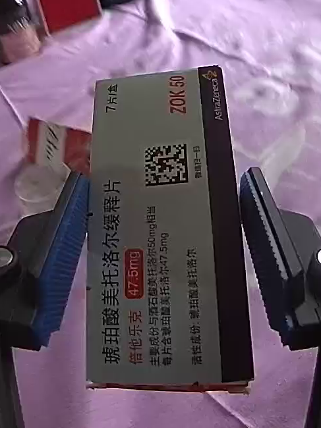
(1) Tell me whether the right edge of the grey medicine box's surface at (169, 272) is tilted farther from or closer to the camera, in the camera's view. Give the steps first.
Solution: Normal (right, down, forward): x=-0.17, y=-0.38, z=-0.91
Result: Closer to the camera.
